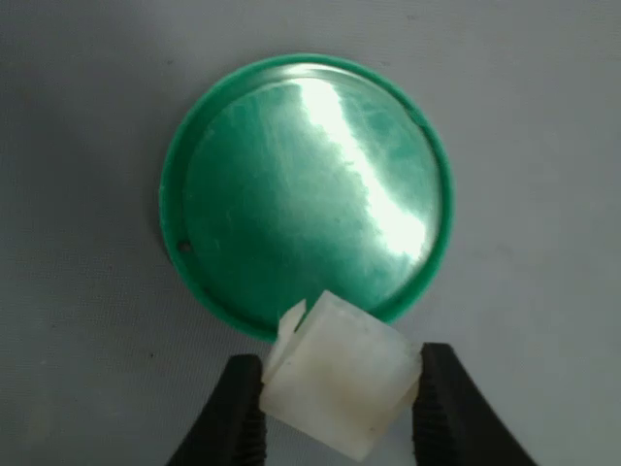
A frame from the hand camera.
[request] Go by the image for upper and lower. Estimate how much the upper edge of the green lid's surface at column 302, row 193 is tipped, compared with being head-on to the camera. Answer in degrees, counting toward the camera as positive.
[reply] 8
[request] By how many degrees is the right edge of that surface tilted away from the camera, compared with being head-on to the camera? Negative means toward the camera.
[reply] 3
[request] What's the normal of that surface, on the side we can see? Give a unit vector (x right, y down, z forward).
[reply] (0.07, 0.20, -0.98)
